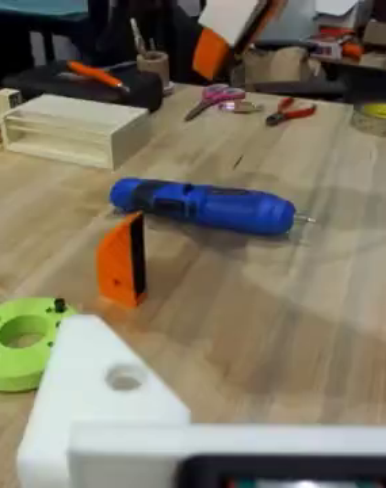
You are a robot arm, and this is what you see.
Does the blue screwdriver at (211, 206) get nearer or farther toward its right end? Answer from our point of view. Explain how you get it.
Ends: right (313, 223); left (110, 190)
Axis, left to right (right, down, forward): (0.94, 0.17, -0.29)
Result: nearer

